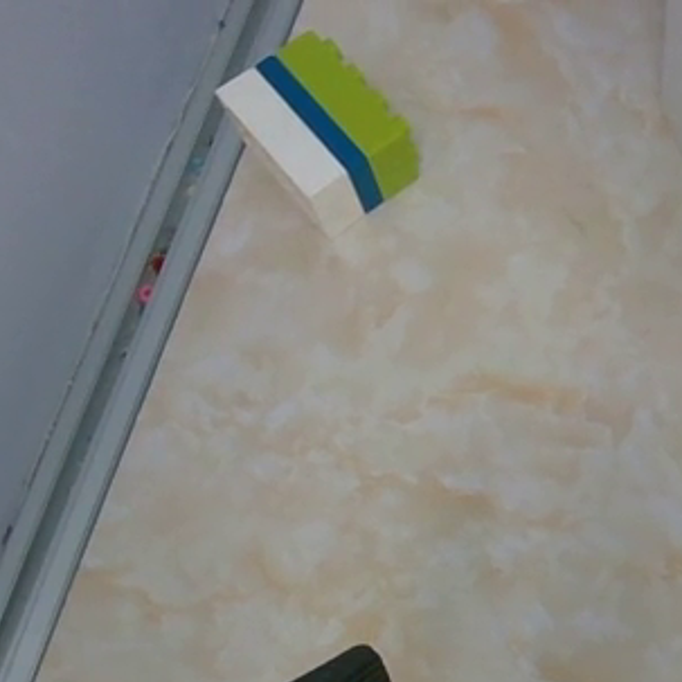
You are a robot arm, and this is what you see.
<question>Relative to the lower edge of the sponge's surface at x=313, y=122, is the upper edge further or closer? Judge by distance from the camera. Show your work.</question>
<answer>Normal (right, down, forward): x=-0.27, y=-0.40, z=-0.88
Result: Further.</answer>
